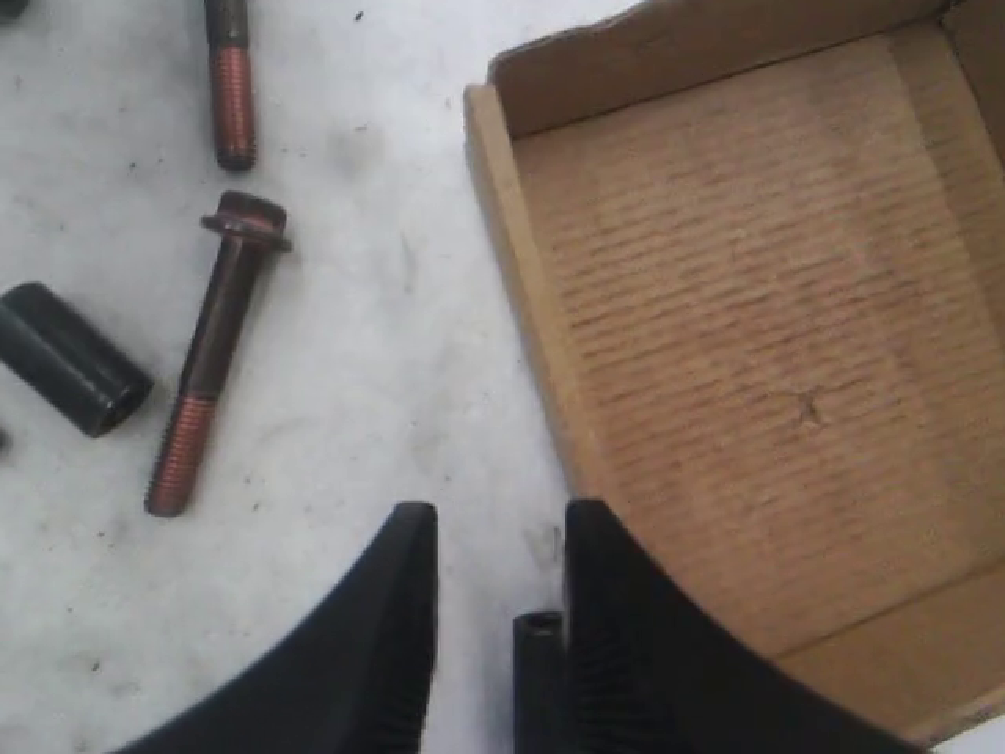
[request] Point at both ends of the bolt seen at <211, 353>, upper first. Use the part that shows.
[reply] <258, 198> and <162, 517>
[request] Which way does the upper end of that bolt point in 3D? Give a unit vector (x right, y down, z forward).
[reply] [0.28, -0.96, -0.03]
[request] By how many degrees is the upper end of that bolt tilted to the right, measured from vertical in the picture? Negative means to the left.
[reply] 17
